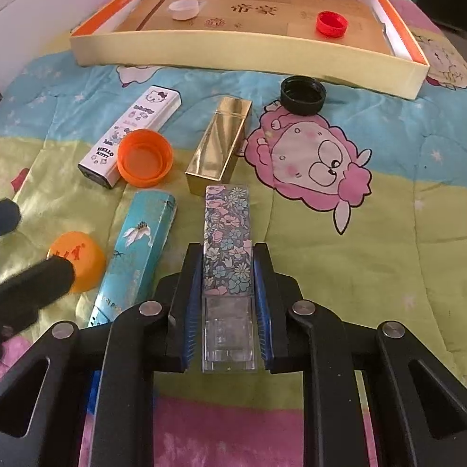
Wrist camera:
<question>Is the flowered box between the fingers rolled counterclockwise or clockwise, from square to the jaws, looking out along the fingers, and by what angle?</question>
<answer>2° CCW</answer>
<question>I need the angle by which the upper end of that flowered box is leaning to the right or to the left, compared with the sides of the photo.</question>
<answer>1° left</answer>
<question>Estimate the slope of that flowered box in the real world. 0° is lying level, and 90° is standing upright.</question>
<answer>7°</answer>
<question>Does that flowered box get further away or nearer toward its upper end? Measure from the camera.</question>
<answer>further away</answer>
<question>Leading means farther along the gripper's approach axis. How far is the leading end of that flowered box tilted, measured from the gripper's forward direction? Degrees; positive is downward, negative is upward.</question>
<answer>-46</answer>
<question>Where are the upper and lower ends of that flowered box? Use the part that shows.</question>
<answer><226, 184> and <230, 372></answer>
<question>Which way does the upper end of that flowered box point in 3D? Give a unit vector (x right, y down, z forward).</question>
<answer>[-0.03, -0.95, 0.31]</answer>
